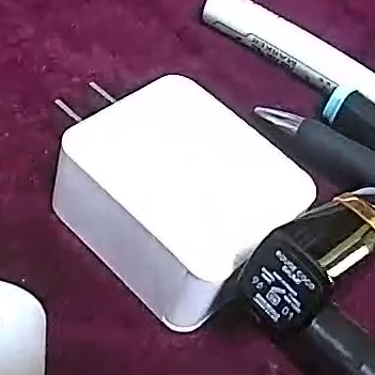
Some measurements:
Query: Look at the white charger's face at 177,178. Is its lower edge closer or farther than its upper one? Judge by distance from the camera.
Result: Closer.
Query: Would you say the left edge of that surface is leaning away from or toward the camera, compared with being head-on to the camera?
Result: Toward.
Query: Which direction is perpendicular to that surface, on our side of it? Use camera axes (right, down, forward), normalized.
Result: (0.24, -0.66, -0.71)
